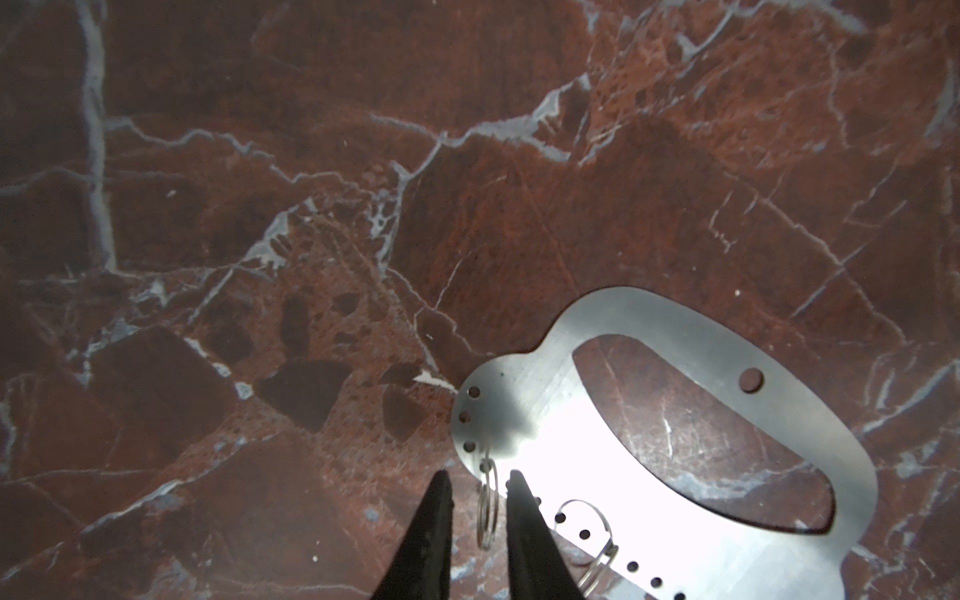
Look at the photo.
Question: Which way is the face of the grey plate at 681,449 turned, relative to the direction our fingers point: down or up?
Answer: up

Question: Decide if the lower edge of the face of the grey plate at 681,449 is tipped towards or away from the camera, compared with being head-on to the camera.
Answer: away from the camera

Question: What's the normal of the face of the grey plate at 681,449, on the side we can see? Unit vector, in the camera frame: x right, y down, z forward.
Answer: [-0.01, 0.12, -0.99]

